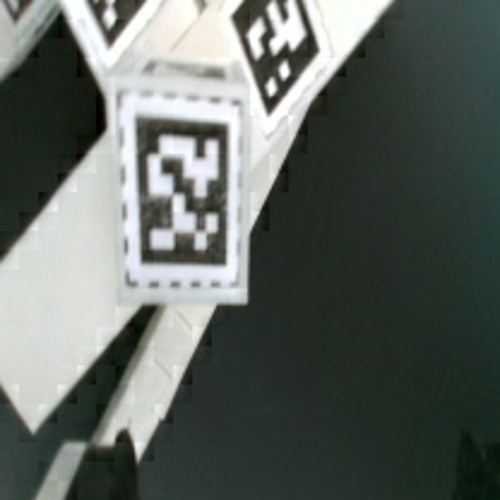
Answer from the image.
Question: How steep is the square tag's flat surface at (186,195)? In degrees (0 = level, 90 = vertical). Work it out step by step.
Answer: Normal (right, down, forward): (0.08, 0.34, -0.94)
Up: (0.07, 0.33, -0.94)
Result: 1 deg.

